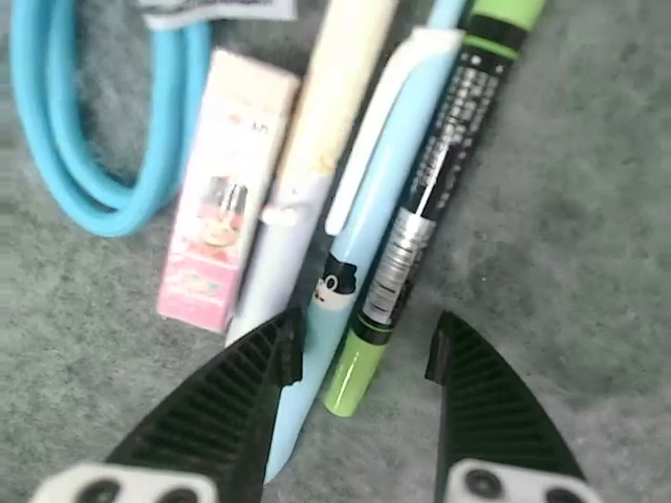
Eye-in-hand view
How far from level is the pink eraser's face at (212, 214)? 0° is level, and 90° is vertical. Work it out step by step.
Normal (right, down, forward): [0.01, 0.36, -0.93]
Up: [-0.02, 0.38, -0.93]
Result: 2°
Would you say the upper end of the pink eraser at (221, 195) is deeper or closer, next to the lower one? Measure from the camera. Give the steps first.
Ends: upper (256, 60); lower (185, 326)
Axis, lower to upper (right, down, forward): [0.33, -0.88, -0.33]
Result: closer
